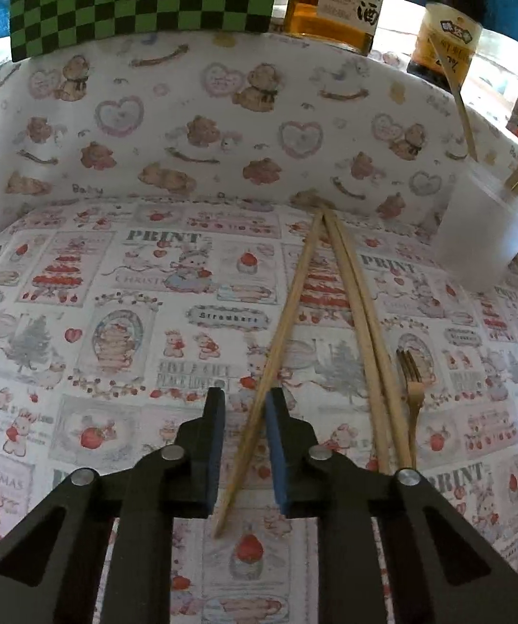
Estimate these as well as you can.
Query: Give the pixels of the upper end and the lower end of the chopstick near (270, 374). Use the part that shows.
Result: (317, 208) and (213, 536)
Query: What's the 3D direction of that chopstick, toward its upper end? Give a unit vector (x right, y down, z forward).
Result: [0.28, -0.72, 0.64]
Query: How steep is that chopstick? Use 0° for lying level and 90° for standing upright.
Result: 0°
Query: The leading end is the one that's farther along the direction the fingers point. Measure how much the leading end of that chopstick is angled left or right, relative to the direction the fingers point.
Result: right by 22°
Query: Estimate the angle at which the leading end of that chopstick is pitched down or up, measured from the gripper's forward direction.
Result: up by 36°
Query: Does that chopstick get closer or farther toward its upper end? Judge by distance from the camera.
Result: farther
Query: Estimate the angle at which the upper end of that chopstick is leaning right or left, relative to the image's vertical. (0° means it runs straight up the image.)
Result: right by 18°
